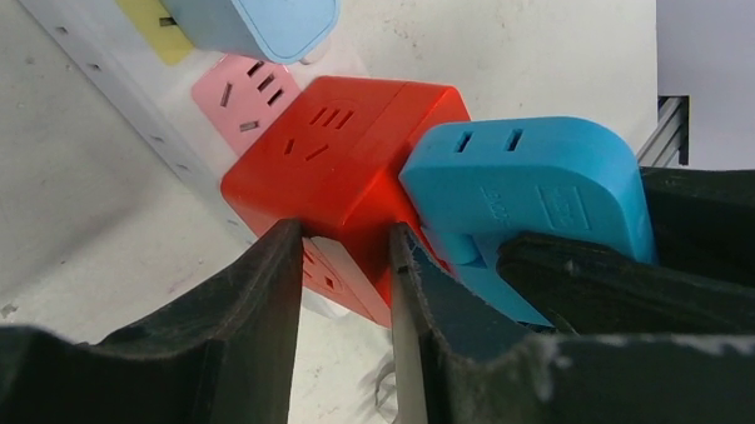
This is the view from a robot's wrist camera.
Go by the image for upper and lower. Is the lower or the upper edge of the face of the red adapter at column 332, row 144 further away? The upper edge
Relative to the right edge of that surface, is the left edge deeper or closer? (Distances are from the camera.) Deeper
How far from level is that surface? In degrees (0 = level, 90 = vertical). 90 deg
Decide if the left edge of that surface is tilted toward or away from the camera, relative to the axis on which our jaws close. Away from the camera
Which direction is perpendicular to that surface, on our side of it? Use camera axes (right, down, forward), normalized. (-0.40, -0.64, -0.66)
